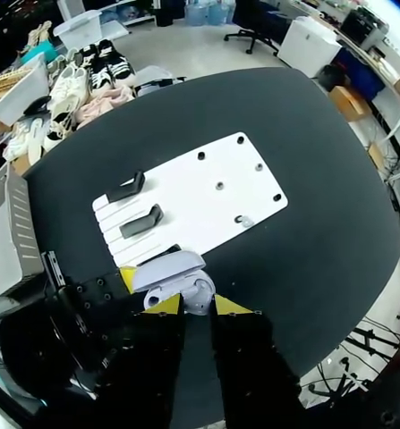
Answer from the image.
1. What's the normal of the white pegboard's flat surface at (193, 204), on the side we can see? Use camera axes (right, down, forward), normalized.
(0.07, -0.19, -0.98)
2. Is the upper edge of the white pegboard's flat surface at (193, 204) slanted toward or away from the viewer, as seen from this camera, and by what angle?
away by 14 degrees
